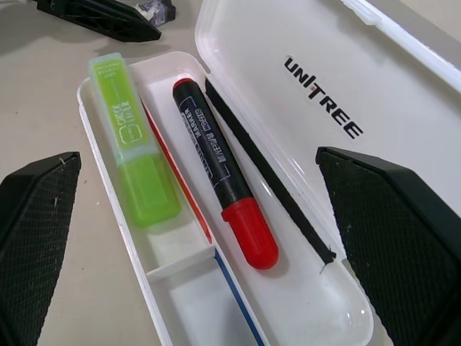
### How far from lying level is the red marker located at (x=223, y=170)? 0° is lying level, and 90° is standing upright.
2 degrees

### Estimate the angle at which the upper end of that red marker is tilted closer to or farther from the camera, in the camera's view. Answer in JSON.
{"direction": "farther", "degrees": 28}

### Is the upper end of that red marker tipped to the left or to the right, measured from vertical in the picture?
Left

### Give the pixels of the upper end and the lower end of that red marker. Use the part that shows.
(x=181, y=79) and (x=268, y=269)

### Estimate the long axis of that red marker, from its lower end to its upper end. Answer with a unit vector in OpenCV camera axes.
(-0.38, -0.82, 0.42)

